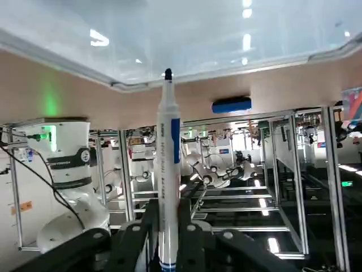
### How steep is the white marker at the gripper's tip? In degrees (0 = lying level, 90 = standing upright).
84 degrees.

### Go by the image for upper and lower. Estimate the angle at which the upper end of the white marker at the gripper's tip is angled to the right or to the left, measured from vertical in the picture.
0 degrees.

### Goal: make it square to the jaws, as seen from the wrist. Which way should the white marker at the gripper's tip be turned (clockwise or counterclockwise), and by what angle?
0 degrees.

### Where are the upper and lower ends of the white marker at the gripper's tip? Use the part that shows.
column 167, row 68 and column 169, row 271

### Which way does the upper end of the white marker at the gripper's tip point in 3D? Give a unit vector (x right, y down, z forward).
(0.00, -1.00, -0.05)

